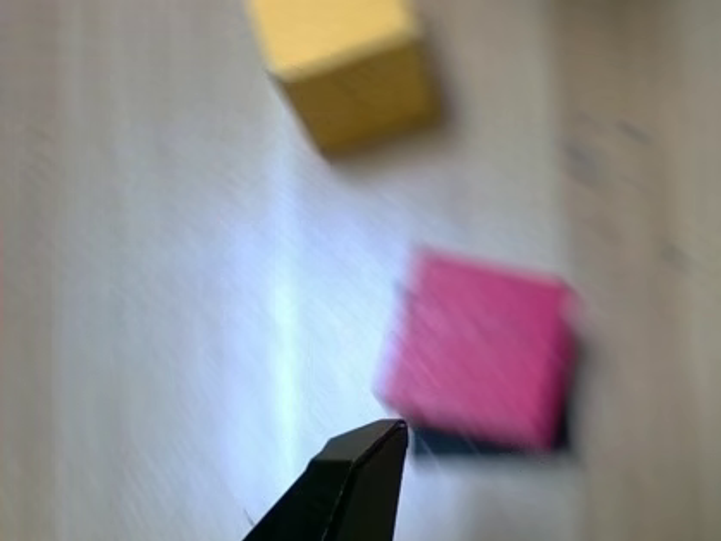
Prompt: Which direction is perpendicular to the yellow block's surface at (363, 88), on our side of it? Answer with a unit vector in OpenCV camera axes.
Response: x=0.28, y=0.86, z=-0.43

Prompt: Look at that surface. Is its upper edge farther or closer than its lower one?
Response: Closer.

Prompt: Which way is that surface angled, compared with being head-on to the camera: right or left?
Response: Right.

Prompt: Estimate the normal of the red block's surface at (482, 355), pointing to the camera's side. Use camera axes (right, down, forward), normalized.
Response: x=-0.25, y=-0.32, z=-0.92

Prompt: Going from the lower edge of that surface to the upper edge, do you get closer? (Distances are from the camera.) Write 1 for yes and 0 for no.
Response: 0

